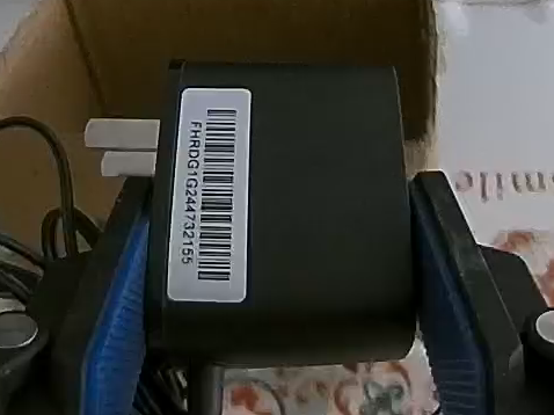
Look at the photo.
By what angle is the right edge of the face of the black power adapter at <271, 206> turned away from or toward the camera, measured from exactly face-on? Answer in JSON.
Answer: {"direction": "none", "degrees": 0}
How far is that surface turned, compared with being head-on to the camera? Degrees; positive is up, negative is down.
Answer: 21
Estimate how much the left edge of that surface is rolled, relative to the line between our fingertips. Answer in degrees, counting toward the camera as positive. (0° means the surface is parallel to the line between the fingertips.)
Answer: 0
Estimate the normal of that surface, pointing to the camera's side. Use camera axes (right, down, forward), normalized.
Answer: x=0.00, y=-0.36, z=-0.93
